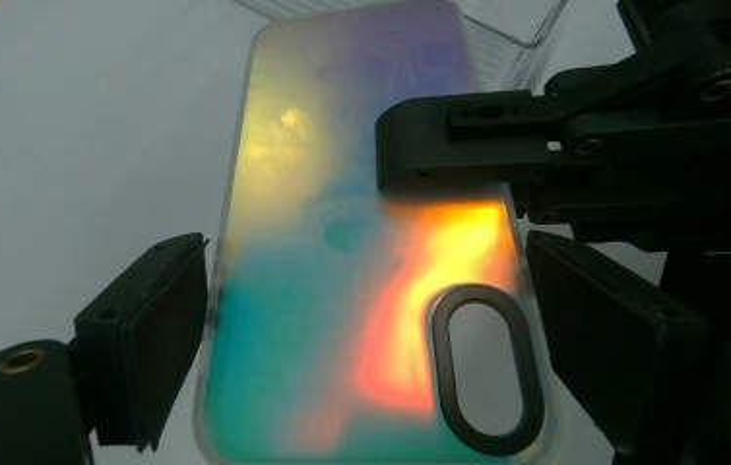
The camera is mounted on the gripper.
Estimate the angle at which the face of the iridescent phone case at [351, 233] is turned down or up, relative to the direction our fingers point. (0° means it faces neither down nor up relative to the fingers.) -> Up by 42°
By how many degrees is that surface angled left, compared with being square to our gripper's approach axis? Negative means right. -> 4
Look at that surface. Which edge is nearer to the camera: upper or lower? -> Lower
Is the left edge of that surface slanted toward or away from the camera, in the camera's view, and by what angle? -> Toward by 1°
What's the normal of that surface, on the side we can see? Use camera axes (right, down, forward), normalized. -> x=0.04, y=-0.41, z=-0.91
